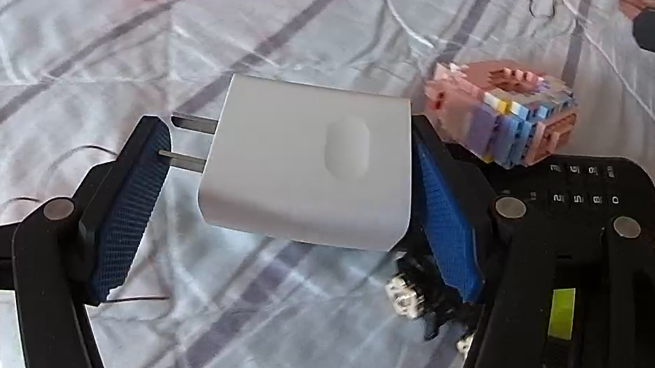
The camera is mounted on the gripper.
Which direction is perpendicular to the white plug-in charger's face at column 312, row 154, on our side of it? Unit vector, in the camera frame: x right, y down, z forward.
x=0.09, y=-0.35, z=-0.93
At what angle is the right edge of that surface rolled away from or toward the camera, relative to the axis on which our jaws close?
1° toward the camera
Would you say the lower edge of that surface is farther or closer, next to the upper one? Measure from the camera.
closer
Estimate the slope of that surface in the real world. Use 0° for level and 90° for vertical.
5°
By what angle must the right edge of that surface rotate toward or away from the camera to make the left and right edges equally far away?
turn it 3° toward the camera
